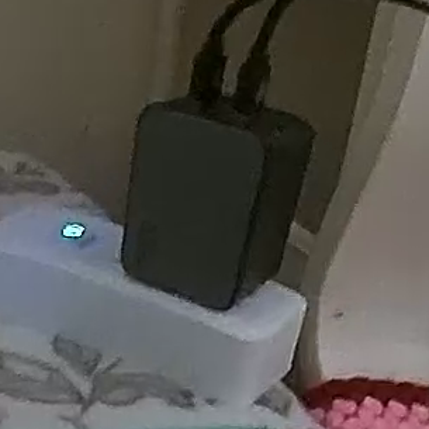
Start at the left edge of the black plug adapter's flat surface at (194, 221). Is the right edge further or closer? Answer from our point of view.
Closer.

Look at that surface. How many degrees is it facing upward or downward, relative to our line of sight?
20° downward.

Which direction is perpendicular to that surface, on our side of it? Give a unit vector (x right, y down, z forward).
[-0.42, 0.29, -0.86]

